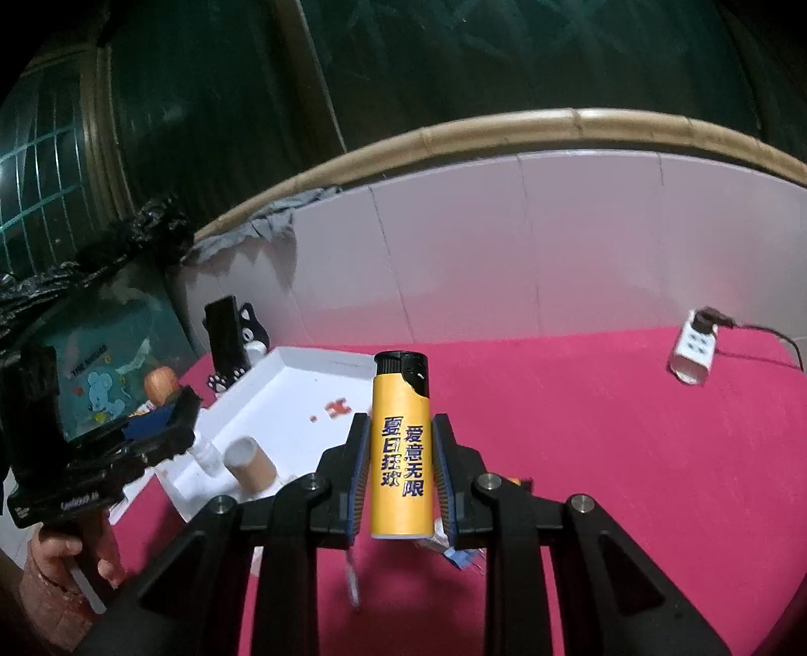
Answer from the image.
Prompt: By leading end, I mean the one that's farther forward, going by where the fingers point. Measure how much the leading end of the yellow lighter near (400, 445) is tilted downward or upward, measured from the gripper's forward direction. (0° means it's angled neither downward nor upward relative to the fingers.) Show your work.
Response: Ends: upper (402, 351); lower (398, 539)
Axis, lower to upper (right, down, forward): [0.01, -0.81, 0.59]
Fingers: [-0.01, -0.22, 0.98]
Result: 42 deg up

